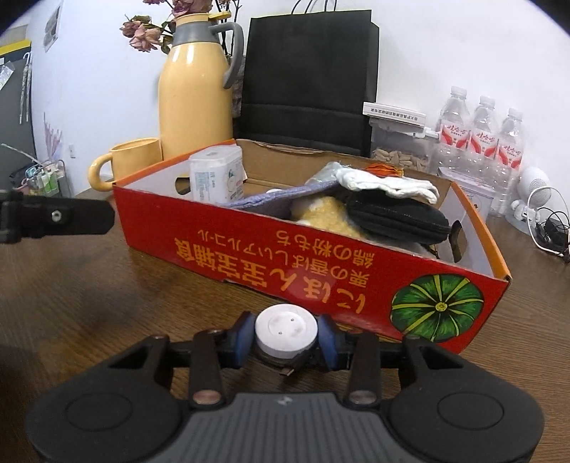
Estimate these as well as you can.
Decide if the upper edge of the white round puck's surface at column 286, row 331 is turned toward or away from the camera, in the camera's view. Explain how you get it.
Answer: Normal (right, down, forward): x=0.02, y=-0.84, z=-0.55
Result: Away
